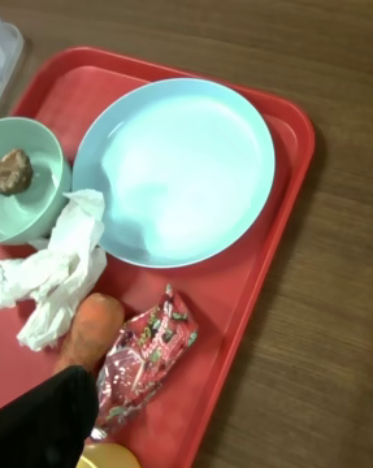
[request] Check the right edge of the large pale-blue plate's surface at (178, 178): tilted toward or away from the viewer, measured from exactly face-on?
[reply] toward the viewer
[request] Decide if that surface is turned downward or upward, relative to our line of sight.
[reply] upward
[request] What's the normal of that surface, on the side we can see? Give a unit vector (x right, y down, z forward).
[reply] [-0.26, -0.28, -0.92]
